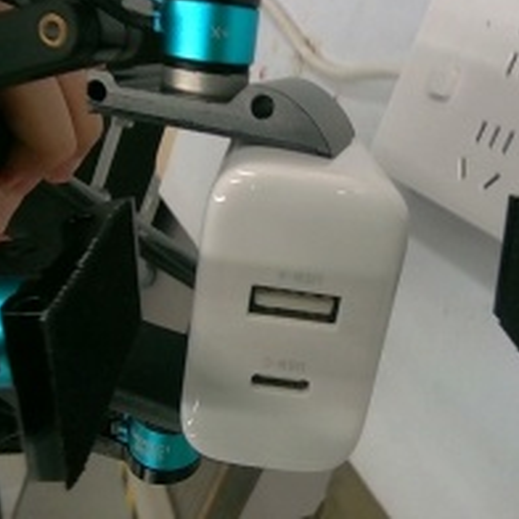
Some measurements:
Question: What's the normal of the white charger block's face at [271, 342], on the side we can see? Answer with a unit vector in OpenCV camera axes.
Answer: (-0.13, 0.34, -0.93)

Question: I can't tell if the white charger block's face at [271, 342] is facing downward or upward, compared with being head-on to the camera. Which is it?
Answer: down

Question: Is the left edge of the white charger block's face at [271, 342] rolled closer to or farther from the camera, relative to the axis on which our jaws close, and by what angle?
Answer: 8 degrees farther

